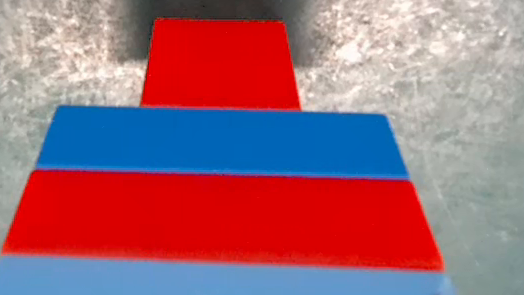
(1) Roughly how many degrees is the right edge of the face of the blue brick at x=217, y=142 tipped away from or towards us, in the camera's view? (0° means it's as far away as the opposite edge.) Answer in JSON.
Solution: {"direction": "away", "degrees": 4}
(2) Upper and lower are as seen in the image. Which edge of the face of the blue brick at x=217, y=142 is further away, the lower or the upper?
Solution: Upper.
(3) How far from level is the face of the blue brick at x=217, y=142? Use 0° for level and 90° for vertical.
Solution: 82 deg.
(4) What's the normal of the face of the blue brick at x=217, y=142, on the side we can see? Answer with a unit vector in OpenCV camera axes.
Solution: x=0.09, y=-0.75, z=-0.66
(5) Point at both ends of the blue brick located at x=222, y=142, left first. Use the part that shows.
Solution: x=38, y=138 and x=407, y=146
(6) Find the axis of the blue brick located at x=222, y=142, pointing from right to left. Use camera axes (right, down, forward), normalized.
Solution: x=-0.99, y=-0.01, z=-0.12
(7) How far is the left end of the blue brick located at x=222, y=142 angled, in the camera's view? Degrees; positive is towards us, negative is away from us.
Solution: 4
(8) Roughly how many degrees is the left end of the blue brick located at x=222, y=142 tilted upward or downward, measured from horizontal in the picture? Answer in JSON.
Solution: {"direction": "up", "degrees": 1}
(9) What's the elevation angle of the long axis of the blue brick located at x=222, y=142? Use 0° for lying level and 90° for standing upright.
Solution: 3 deg.
